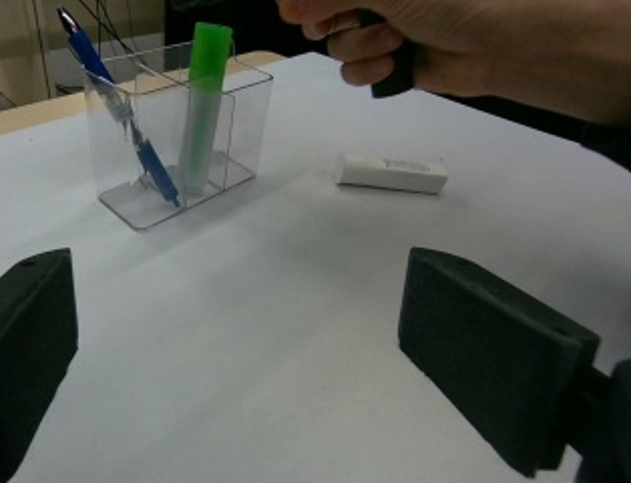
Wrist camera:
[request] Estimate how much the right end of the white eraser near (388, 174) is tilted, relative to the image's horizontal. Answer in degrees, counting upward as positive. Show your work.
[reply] Ends: right (447, 180); left (335, 169)
Result: -6
